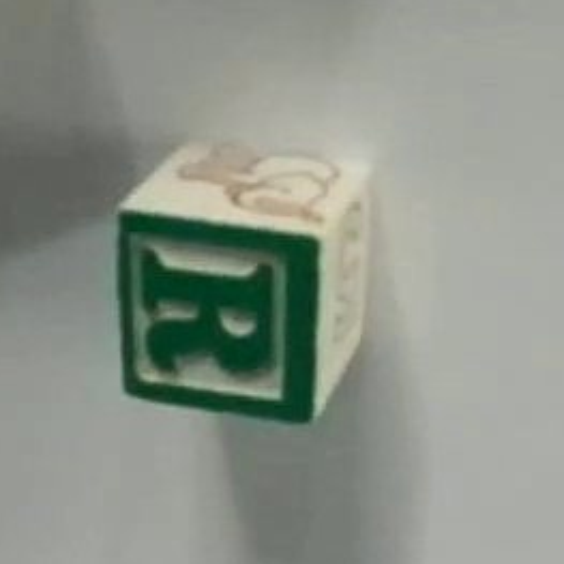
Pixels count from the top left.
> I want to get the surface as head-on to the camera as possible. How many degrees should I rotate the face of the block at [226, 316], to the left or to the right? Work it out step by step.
Normal (right, down, forward): x=-0.26, y=0.34, z=-0.90
Result: Turn it 18 degrees right.
